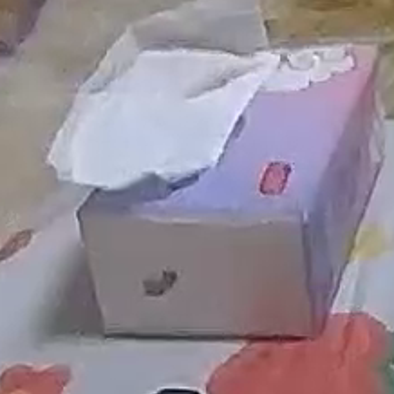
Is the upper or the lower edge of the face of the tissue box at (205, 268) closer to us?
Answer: the upper edge
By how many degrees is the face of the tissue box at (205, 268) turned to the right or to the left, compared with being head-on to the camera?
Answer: 19 degrees to the left
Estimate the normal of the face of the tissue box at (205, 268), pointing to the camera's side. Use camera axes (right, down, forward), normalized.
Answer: [-0.29, 0.45, -0.85]
